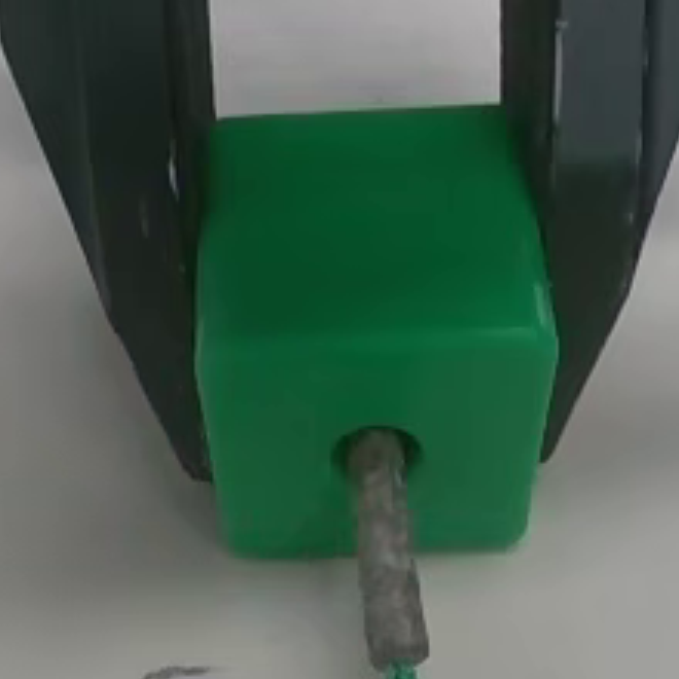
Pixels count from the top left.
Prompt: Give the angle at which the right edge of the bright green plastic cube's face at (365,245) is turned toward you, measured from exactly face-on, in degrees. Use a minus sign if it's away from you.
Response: -1

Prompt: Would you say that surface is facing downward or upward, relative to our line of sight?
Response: up

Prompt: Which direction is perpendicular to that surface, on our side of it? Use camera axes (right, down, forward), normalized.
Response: x=-0.01, y=-0.65, z=-0.76

